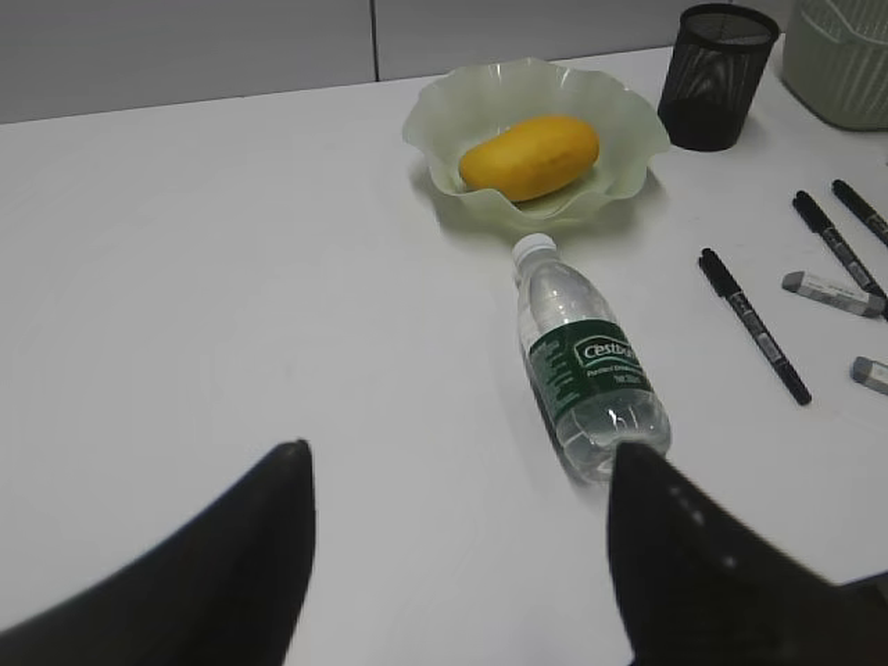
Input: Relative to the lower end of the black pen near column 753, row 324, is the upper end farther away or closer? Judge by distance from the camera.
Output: Farther away.
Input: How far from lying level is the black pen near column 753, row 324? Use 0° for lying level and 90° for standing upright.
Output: 1 degree.
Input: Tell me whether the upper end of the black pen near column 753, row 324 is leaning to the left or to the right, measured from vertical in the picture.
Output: Left.
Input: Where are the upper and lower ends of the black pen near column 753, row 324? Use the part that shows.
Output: column 701, row 250 and column 808, row 403
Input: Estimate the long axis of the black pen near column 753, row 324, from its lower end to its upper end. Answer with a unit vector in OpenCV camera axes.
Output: (-0.21, -0.74, 0.63)
